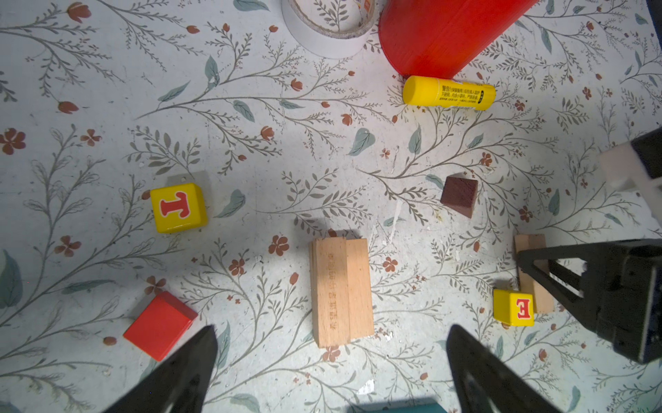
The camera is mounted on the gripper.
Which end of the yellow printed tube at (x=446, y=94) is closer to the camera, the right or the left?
left
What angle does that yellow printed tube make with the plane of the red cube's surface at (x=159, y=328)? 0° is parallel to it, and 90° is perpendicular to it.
1 deg
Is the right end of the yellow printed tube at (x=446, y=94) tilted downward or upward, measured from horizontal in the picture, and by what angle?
down by 5 deg
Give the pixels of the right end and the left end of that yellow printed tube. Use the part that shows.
(x=495, y=98) and (x=403, y=90)
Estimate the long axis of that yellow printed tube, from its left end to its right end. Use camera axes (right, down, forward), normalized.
x=0.97, y=-0.04, z=0.24
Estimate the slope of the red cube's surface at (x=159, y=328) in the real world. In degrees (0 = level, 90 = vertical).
0 deg
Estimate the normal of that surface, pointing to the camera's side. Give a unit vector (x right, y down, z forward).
x=0.24, y=-0.13, z=-0.96
